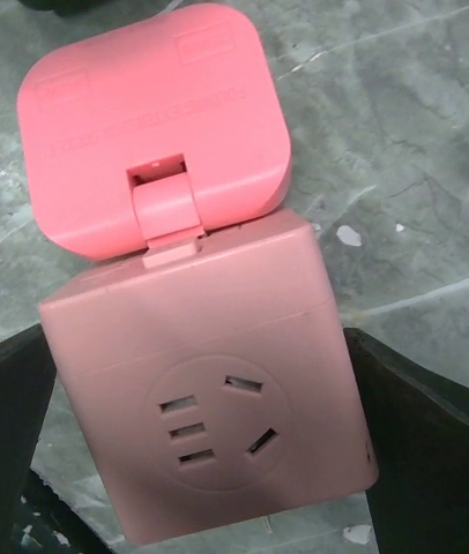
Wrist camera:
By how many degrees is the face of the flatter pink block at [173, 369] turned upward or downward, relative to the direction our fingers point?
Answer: 41 deg up
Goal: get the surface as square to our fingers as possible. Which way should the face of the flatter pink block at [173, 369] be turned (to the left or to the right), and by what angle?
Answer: turn it 3 deg right
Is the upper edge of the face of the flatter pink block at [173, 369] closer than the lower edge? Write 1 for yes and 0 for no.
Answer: 1
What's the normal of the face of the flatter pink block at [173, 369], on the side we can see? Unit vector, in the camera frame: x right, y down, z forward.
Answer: (0.00, 0.16, -0.99)
